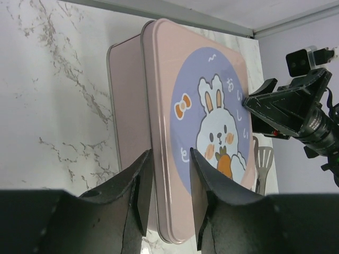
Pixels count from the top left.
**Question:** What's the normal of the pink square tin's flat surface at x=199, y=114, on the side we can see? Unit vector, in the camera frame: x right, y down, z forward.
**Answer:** [0.74, -0.05, -0.67]

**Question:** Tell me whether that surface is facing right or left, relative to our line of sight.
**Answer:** right

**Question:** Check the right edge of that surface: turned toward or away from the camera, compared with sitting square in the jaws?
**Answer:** away from the camera

